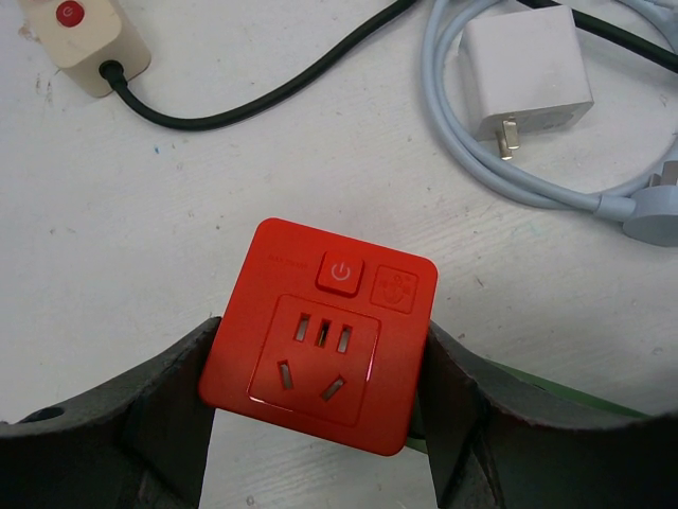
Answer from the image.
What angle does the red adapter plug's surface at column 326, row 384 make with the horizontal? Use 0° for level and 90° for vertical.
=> 10°
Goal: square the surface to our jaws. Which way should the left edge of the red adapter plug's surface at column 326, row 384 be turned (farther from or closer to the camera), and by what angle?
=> 0°
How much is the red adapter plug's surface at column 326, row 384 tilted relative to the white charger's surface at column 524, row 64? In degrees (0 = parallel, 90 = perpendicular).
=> 12°
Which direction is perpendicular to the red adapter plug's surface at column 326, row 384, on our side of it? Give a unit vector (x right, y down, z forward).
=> [0.01, -0.33, -0.95]
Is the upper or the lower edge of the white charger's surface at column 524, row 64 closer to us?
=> the lower edge
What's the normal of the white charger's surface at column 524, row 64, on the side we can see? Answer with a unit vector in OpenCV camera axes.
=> [-0.12, -0.16, -0.98]
